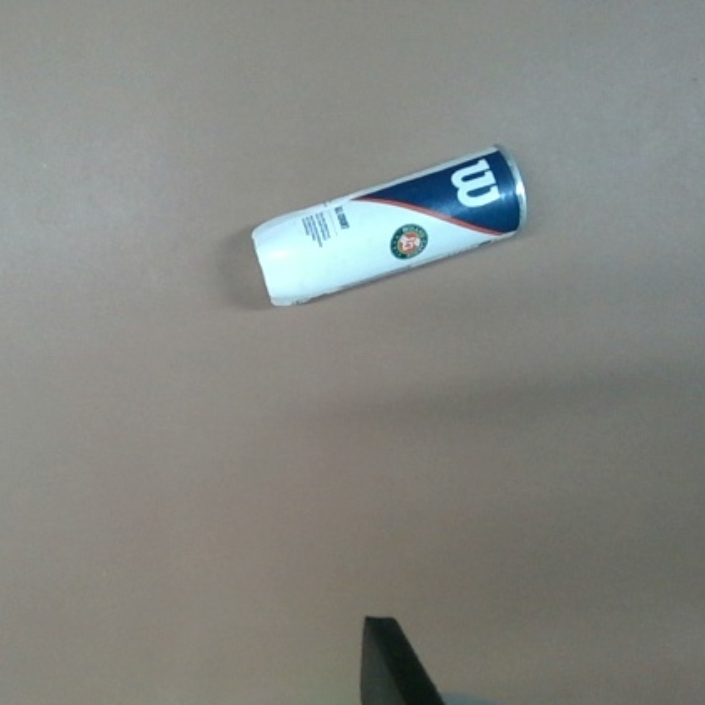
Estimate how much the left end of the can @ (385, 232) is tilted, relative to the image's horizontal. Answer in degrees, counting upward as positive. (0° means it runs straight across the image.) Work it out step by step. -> Ends: left (262, 273); right (523, 186)
Result: -18
